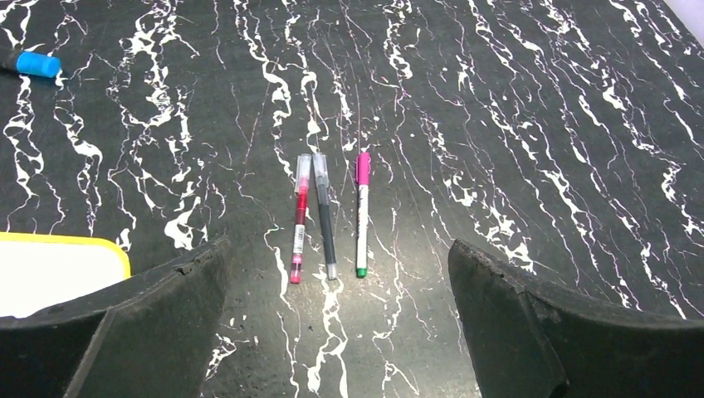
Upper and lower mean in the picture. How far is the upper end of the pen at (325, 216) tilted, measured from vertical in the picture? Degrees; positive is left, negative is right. 6
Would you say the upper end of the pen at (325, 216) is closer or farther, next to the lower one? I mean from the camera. Farther
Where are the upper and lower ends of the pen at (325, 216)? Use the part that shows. (318, 152) and (332, 279)
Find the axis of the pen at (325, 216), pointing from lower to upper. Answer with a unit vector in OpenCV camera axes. [-0.13, -0.92, 0.36]
